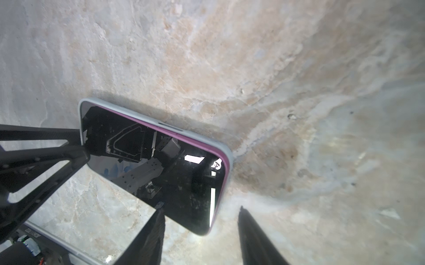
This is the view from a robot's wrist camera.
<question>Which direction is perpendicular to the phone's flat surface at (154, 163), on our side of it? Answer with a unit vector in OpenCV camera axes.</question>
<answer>(-0.29, 0.25, -0.92)</answer>
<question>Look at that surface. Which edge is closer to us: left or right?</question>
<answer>right</answer>
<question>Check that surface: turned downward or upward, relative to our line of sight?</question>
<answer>down</answer>
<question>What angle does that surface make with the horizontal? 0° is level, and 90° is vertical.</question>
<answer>0°</answer>
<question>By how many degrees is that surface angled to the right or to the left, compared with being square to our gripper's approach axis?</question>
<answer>22° left</answer>
